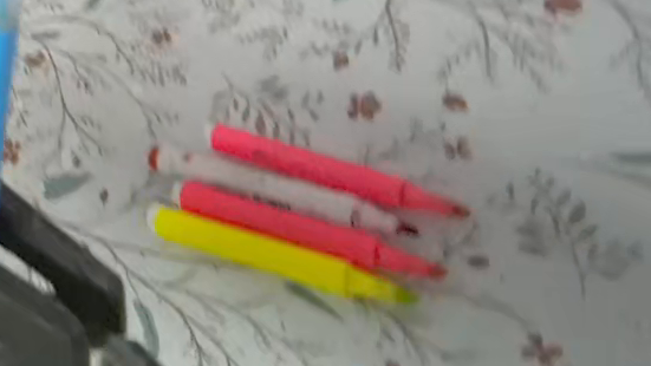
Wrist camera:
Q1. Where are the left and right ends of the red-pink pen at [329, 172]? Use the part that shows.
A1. [209, 136] and [468, 214]

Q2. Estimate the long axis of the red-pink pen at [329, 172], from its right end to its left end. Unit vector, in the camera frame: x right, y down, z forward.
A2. [-0.92, -0.24, 0.32]

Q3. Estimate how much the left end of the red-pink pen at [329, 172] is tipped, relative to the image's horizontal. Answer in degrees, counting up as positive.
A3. 17

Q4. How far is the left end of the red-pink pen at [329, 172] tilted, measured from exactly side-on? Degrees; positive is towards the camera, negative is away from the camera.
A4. -19

